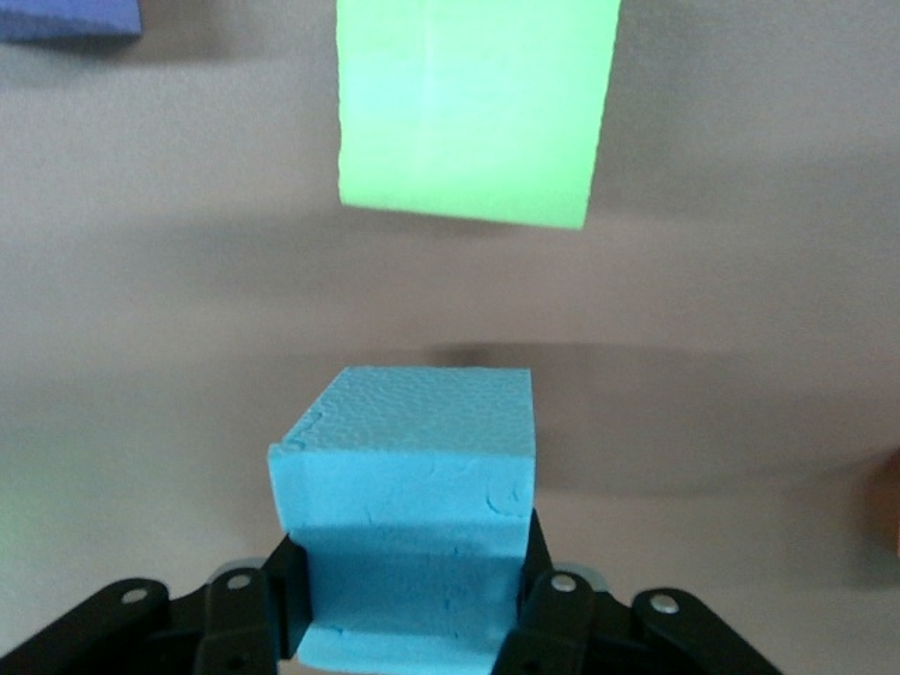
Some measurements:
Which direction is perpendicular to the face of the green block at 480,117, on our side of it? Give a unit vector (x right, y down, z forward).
x=-0.14, y=0.43, z=-0.89
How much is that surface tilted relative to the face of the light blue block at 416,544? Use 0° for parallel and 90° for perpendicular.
8 degrees
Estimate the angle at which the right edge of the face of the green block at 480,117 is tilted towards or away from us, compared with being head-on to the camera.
5 degrees towards us
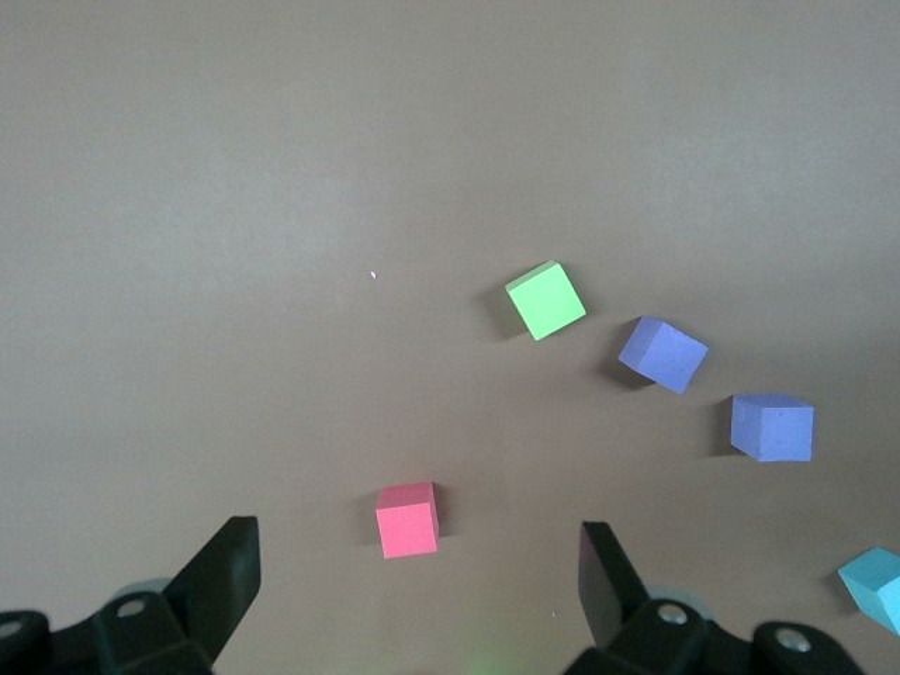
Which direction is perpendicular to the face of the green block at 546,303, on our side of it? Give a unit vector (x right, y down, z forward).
x=0.02, y=0.13, z=-0.99
